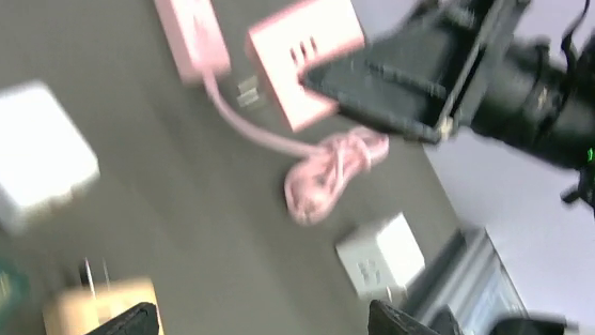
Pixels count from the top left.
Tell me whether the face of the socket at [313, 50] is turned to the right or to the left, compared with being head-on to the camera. right
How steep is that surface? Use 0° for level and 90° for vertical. 43°
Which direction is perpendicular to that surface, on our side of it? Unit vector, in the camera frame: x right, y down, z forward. [0.14, 0.01, -0.99]
